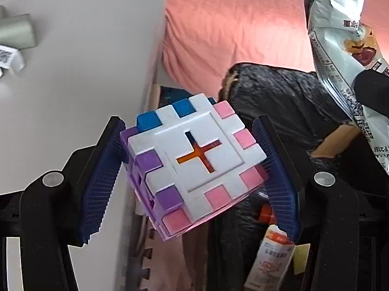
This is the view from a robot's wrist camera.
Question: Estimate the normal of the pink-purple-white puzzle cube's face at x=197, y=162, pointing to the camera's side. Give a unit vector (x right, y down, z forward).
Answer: x=0.14, y=-0.41, z=-0.90

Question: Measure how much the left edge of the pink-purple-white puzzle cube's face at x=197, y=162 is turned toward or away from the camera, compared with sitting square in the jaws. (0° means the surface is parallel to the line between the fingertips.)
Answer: 7 deg toward the camera

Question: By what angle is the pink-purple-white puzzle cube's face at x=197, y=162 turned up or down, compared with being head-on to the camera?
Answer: 21 deg up

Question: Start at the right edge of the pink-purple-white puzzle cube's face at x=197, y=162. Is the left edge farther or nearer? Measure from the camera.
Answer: Nearer

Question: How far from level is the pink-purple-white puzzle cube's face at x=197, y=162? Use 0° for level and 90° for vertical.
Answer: 5 deg

